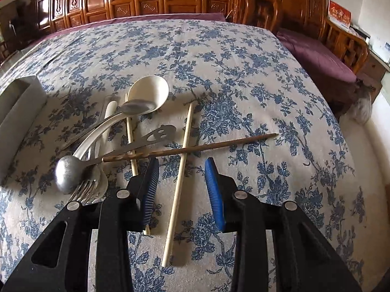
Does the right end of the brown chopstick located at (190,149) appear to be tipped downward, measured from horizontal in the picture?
no
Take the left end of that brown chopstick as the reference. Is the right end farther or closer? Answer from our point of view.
farther
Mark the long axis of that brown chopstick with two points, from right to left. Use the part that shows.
(277,134) and (102,159)
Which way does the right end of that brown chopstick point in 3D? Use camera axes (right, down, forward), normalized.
x=0.98, y=-0.14, z=0.15
